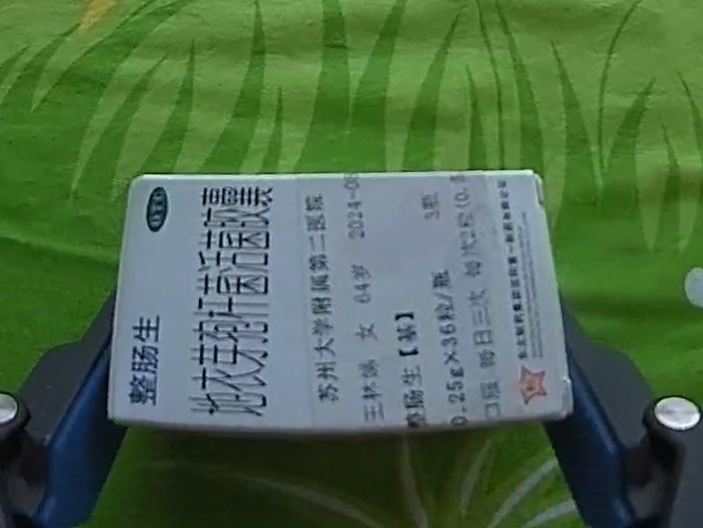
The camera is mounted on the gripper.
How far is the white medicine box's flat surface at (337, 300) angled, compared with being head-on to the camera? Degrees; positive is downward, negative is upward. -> -14
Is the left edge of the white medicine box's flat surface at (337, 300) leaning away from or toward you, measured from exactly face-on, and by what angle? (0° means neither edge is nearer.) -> 0 degrees
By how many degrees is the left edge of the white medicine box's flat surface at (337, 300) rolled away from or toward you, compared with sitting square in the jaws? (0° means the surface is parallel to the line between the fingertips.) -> 0 degrees
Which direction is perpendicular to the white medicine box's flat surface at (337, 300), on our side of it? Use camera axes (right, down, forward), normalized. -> x=0.02, y=-0.30, z=-0.95
